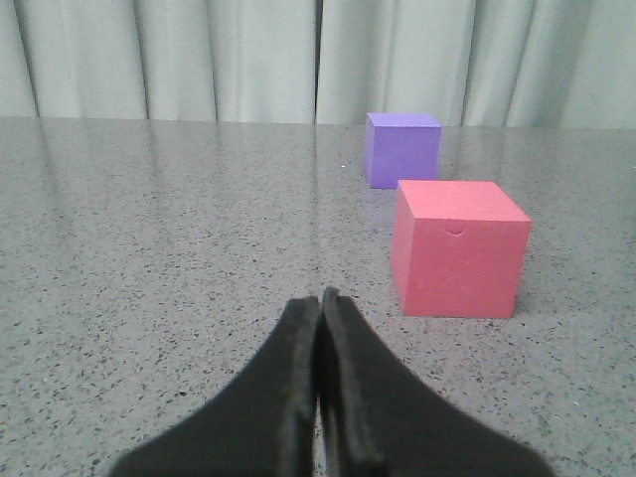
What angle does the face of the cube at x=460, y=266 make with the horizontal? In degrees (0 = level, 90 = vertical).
90 degrees.
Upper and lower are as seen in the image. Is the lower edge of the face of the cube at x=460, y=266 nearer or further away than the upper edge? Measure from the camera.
Further away.
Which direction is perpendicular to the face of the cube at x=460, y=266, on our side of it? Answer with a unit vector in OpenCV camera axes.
(-0.03, 0.44, -0.90)
